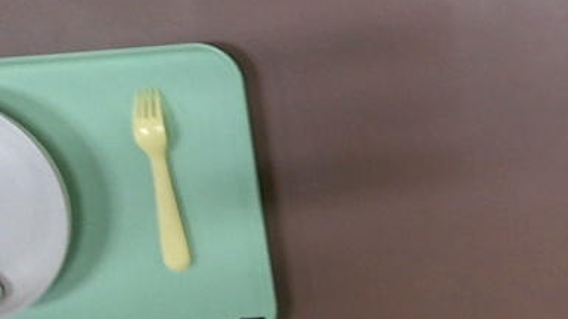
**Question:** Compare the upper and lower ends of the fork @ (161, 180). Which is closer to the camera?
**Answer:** Upper.

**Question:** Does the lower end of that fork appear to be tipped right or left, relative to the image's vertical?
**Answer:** Right.

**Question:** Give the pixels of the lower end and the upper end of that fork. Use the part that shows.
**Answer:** (180, 270) and (143, 89)

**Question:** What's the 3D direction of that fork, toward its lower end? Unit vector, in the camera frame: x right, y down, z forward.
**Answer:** [0.16, 0.96, 0.21]

